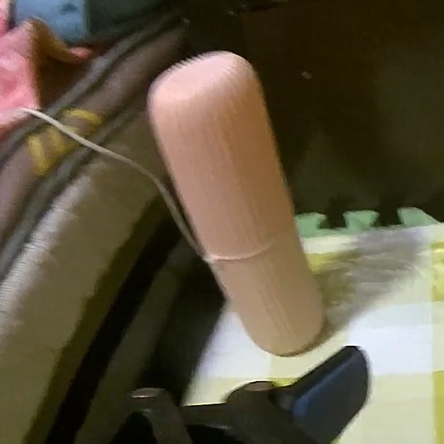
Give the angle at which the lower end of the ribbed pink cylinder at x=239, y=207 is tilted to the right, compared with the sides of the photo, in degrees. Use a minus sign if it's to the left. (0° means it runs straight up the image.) 20
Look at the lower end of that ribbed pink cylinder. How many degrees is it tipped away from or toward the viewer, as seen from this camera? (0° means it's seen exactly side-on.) 34 degrees away
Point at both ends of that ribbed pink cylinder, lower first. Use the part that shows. x=301, y=353 and x=192, y=58
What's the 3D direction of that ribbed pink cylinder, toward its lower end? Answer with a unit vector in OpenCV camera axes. x=0.34, y=0.78, z=0.52
